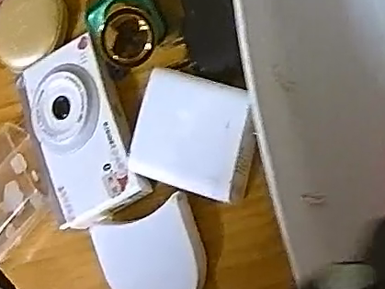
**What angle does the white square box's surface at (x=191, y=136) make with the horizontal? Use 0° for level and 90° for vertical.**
2°.

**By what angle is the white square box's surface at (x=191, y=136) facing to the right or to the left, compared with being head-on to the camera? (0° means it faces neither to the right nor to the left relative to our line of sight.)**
Left by 18°.

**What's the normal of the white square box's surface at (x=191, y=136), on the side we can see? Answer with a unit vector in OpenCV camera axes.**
[-0.31, -0.12, -0.94]

